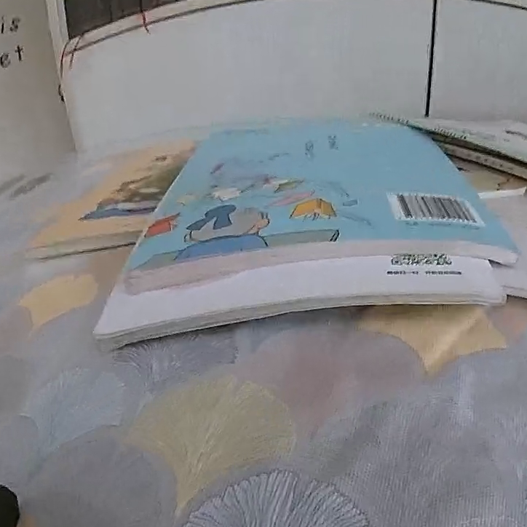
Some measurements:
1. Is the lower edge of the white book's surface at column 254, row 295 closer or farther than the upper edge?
closer
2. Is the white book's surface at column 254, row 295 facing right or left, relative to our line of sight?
left
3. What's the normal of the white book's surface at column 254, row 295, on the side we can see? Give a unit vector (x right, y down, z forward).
(-0.21, -0.72, -0.66)
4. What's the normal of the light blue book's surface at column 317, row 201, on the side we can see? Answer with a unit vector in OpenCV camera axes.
(-0.14, -0.85, -0.51)
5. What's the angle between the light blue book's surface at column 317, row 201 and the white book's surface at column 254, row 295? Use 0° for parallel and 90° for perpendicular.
12 degrees
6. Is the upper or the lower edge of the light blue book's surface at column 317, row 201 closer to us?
lower
